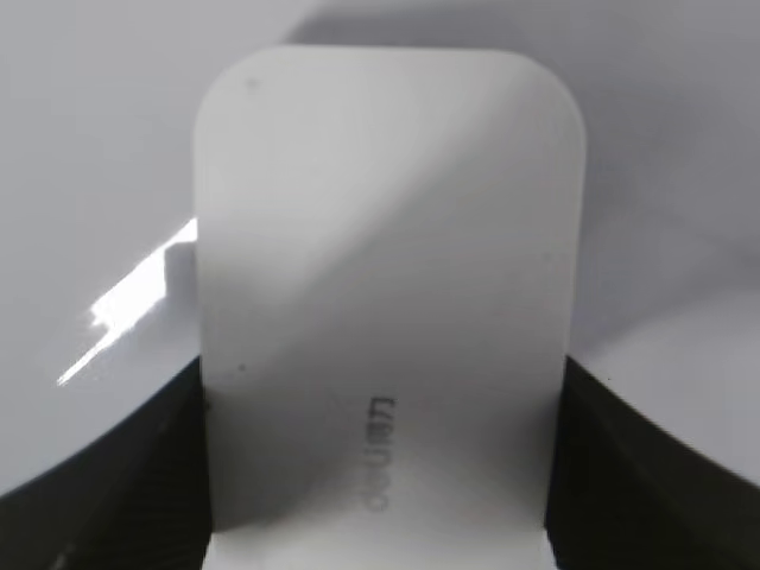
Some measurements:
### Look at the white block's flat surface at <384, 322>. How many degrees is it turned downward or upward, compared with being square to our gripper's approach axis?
14 degrees upward

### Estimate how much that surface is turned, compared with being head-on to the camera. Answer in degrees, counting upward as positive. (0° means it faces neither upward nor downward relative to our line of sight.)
-17

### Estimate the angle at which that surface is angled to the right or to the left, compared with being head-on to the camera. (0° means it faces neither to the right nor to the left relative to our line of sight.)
0 degrees

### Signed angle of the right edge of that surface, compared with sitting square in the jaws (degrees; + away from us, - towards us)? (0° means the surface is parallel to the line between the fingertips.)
-2

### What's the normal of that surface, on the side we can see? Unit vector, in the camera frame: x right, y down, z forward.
[-0.01, 0.22, -0.97]

